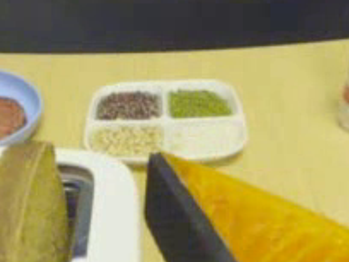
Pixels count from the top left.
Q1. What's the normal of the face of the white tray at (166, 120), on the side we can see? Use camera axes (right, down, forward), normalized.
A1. [0.00, -0.81, -0.59]

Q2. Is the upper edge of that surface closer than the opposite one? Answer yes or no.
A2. No

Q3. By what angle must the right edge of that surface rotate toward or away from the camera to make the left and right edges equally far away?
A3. 0 deg

